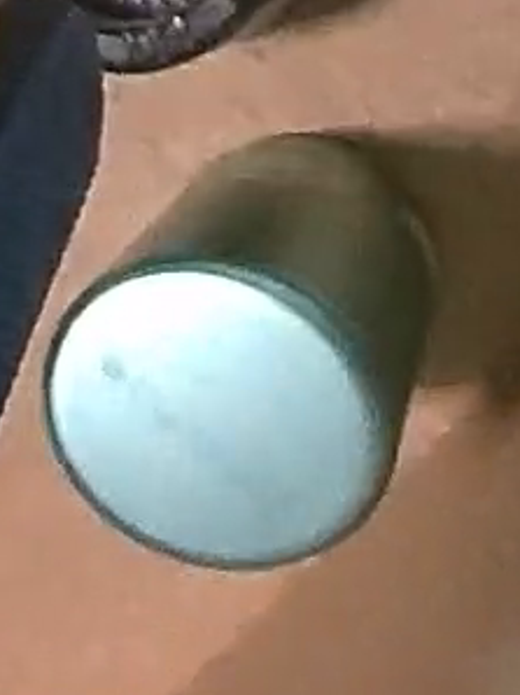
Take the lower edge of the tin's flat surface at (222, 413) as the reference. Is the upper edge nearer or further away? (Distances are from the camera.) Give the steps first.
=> Normal (right, down, forward): x=-0.20, y=0.37, z=-0.91
Result: Nearer
